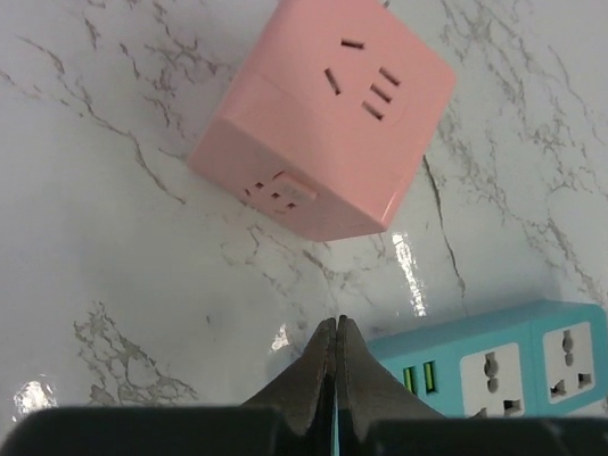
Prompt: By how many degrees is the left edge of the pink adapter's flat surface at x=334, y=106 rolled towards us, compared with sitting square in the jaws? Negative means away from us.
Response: 26

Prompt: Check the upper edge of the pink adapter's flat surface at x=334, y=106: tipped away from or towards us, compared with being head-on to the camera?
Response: Away

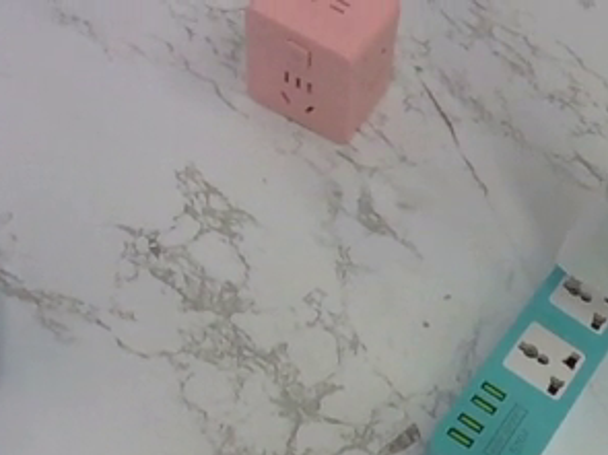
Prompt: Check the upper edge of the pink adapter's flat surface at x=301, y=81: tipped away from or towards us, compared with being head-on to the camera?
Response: Towards

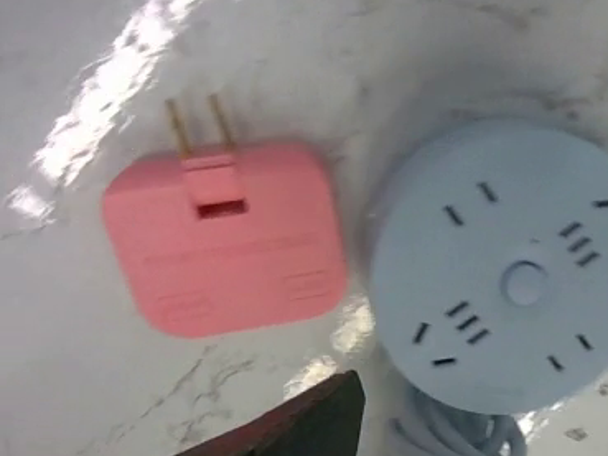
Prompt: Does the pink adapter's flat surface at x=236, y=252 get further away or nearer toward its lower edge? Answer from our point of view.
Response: Further away

